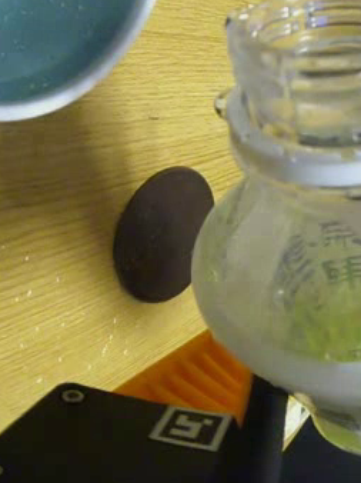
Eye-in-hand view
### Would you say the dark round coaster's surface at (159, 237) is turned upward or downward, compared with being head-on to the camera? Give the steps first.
Normal (right, down, forward): x=0.76, y=0.26, z=-0.59
Result: down

